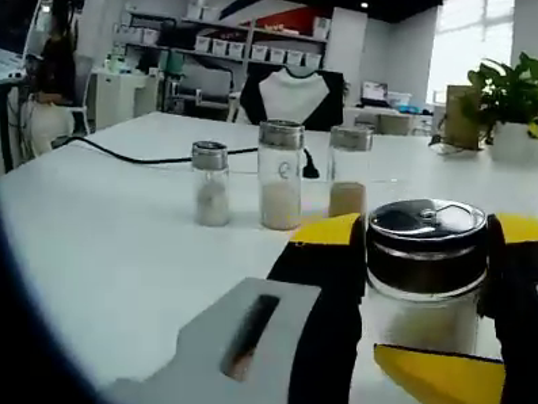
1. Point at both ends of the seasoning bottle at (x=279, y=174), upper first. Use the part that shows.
(x=282, y=120) and (x=280, y=229)
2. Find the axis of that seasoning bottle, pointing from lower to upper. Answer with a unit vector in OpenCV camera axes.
(0.02, -0.92, -0.38)
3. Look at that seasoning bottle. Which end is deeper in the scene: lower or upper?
The lower end
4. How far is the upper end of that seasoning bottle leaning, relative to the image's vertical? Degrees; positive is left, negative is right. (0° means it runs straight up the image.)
-1
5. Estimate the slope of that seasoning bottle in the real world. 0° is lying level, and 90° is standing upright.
89°
